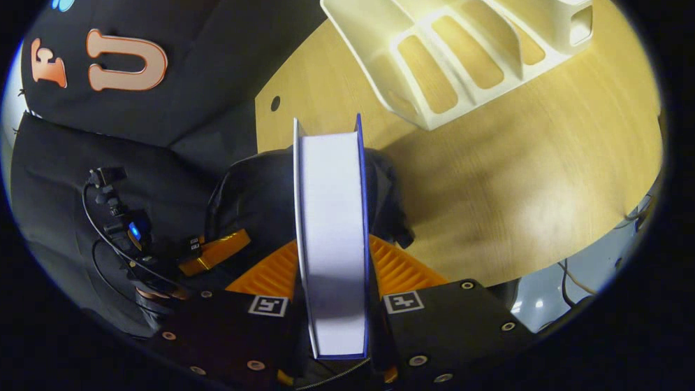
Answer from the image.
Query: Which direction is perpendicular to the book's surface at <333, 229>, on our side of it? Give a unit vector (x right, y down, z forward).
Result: x=0.02, y=-0.01, z=-1.00
